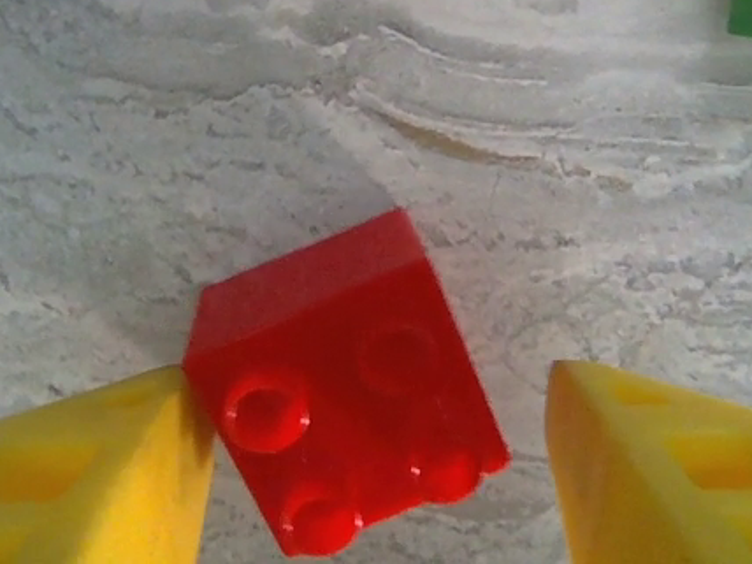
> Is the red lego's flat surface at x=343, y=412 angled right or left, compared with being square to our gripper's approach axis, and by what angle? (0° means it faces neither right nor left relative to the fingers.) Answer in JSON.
{"direction": "right", "degrees": 5}
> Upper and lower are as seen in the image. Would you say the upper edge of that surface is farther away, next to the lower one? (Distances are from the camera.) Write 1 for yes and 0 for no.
0
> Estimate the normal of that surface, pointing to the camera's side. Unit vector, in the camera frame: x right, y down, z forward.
[0.07, 0.32, -0.95]
